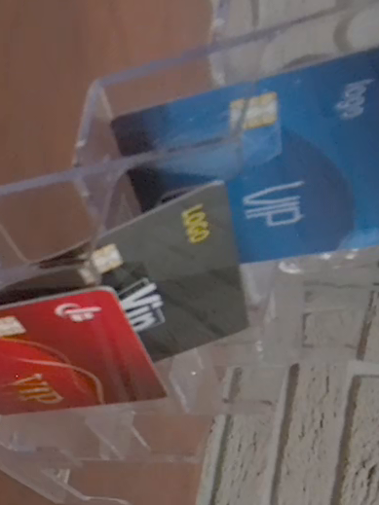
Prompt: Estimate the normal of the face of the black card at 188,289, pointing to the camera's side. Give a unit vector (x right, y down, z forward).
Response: (0.57, 0.64, -0.52)

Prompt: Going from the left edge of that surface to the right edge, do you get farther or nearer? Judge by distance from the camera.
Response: farther

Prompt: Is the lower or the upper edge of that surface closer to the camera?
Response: the upper edge

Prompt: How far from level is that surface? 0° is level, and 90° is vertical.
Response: 47°

